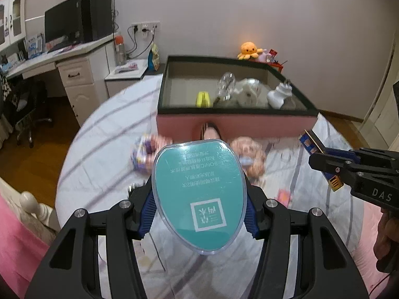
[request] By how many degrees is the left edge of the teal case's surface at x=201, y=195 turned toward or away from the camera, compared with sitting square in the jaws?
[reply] 0 degrees.
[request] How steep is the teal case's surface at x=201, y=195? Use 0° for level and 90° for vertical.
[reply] 9 degrees.
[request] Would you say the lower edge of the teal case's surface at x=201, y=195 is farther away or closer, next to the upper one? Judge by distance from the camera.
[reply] Closer.
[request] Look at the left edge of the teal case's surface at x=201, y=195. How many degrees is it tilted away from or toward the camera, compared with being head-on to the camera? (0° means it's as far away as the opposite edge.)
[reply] 2 degrees toward.
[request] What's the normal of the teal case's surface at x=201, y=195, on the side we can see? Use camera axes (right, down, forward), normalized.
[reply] (0.03, -0.55, -0.84)
